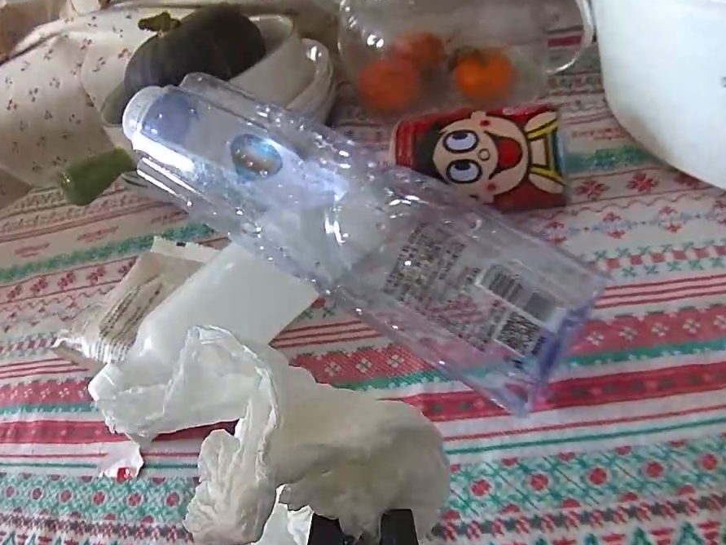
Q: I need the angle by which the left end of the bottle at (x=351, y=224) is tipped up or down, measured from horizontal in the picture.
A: 32 deg up.
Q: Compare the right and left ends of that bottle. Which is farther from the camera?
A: Left.
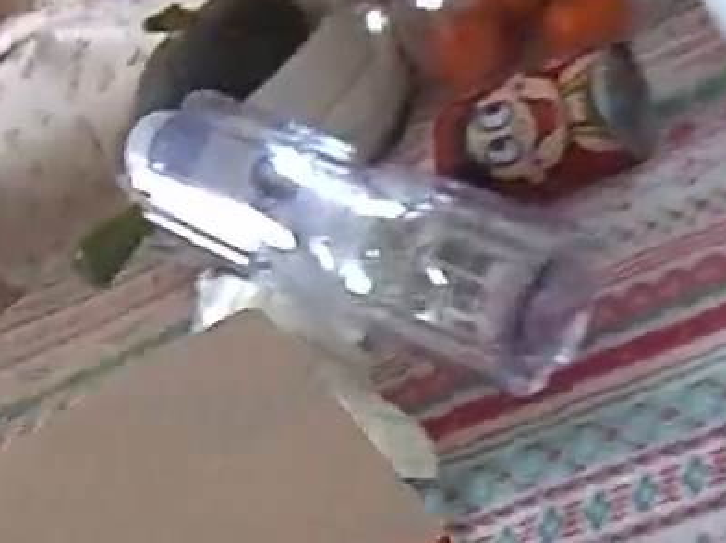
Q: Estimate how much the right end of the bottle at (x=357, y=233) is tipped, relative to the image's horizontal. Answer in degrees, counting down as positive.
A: 23
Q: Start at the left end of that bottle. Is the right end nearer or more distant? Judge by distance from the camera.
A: Nearer.
